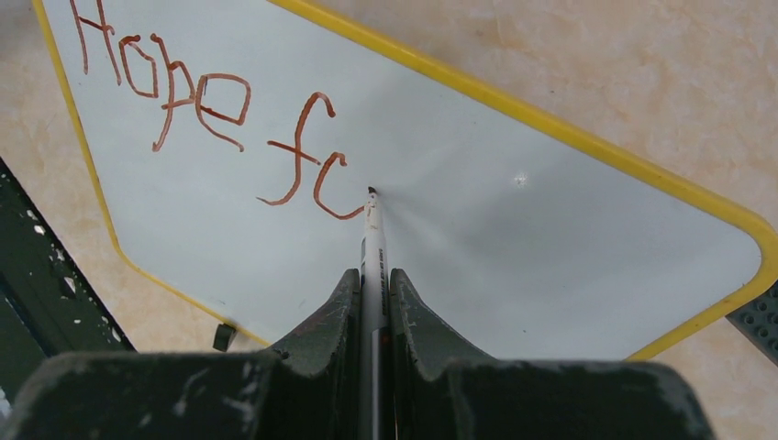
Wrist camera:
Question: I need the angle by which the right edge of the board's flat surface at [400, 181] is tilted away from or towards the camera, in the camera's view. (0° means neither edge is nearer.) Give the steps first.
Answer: Normal (right, down, forward): [-0.33, 0.61, -0.72]
Result: towards by 22 deg

